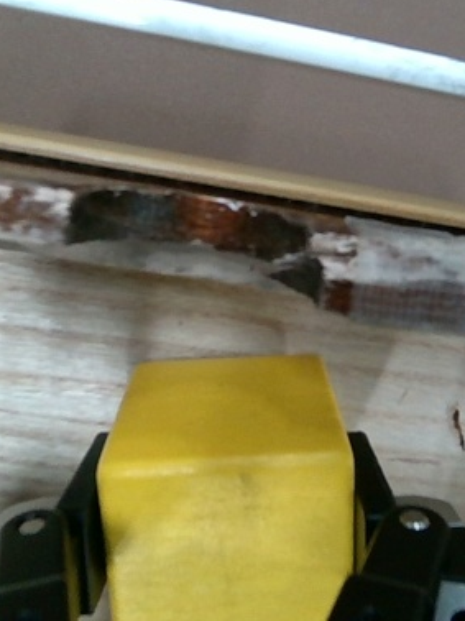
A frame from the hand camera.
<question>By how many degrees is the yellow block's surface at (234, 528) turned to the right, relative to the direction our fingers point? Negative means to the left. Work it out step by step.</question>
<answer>Normal (right, down, forward): (0.02, 0.29, -0.96)
Fingers: (0.06, -0.24, 0.97)
Result: 4</answer>
